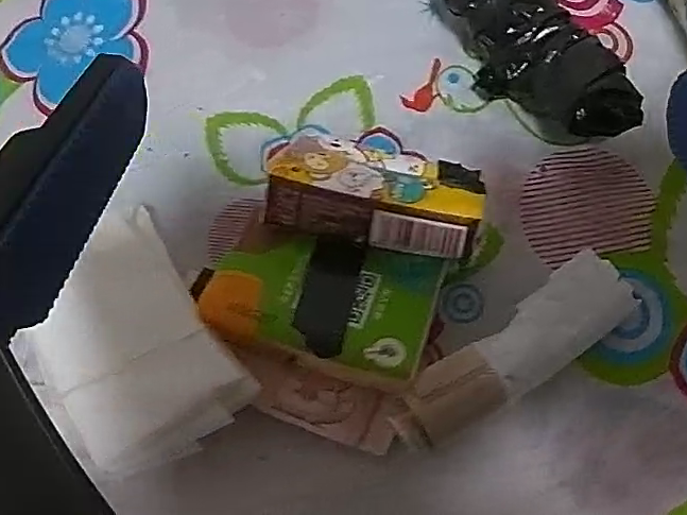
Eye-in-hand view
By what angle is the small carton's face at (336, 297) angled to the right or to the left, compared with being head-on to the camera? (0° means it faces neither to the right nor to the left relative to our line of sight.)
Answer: Right by 4 degrees.
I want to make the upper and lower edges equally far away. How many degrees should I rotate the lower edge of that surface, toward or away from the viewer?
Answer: Turn it away from the viewer by 29 degrees.
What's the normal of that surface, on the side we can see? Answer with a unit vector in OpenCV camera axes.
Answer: (0.07, -0.53, -0.84)
